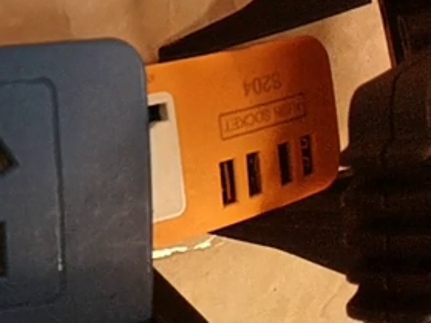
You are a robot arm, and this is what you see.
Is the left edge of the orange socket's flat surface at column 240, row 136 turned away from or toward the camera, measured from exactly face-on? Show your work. Normal (right, down, forward): x=0.48, y=0.10, z=-0.87
Result: toward
